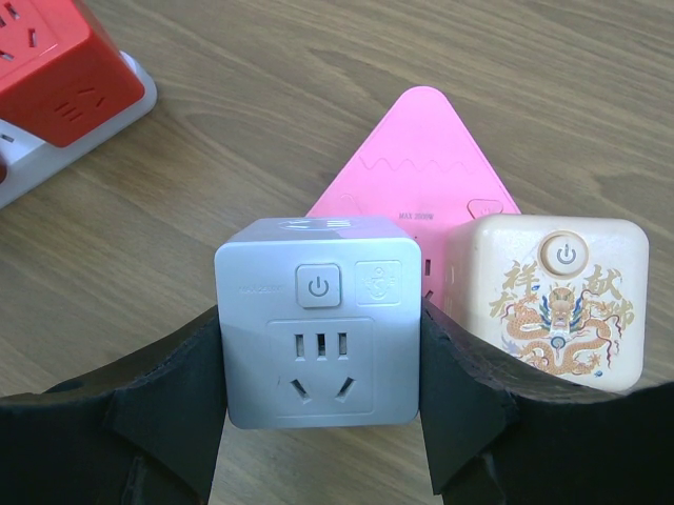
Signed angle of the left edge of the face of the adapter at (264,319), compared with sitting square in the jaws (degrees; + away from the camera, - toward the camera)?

-3

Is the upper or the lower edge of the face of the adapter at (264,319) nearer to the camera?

Upper

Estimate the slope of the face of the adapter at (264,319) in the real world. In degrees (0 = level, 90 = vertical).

22°

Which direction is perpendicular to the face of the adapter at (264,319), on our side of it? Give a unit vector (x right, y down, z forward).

[0.04, 0.13, -0.99]

